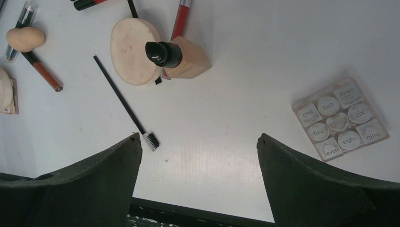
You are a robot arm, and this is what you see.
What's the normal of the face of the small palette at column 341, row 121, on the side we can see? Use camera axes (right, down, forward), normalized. (-0.35, 0.13, -0.93)
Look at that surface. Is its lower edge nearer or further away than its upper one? further away
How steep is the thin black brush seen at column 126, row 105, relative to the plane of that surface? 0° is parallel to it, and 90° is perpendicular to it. 1°
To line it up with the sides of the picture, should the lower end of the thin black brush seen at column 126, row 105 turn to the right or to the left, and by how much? turn it 33° to the left
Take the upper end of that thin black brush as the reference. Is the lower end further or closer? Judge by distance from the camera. closer
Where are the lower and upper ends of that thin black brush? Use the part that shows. column 155, row 149 and column 94, row 56
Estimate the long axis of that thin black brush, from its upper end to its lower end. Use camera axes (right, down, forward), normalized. (0.57, 0.82, -0.09)
